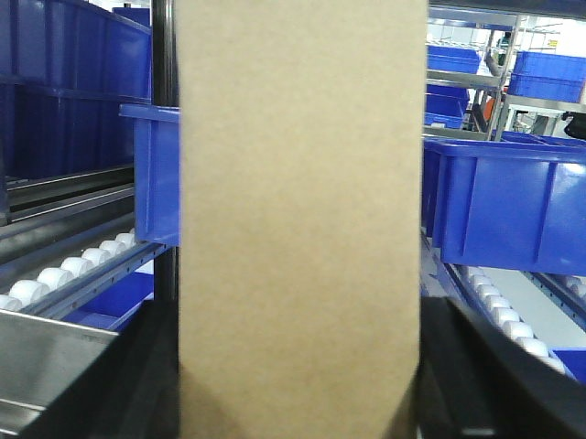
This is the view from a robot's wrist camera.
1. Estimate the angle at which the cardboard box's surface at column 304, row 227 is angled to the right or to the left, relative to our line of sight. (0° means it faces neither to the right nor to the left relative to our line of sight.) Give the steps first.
Normal (right, down, forward): [-0.01, 0.10, -0.99]
Result: 1 degree to the right
